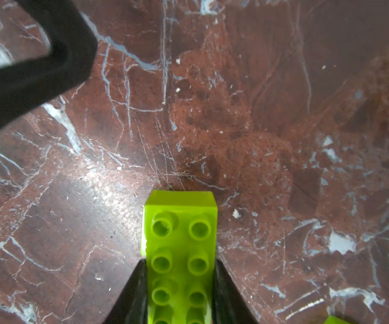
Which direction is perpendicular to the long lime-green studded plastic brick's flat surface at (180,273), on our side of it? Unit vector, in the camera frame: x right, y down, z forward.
(0.04, 0.17, -0.98)
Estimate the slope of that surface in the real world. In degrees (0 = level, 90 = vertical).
2 degrees
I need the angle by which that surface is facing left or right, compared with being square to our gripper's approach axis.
2 degrees left
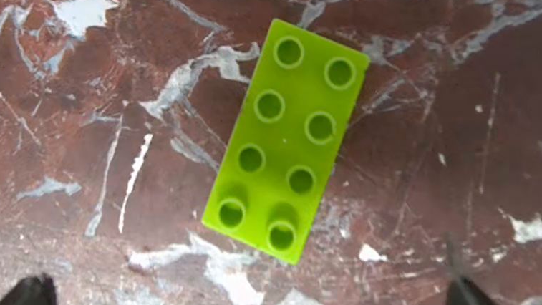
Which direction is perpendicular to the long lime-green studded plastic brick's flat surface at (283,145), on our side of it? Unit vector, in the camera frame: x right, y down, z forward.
(0.05, 0.22, -0.98)
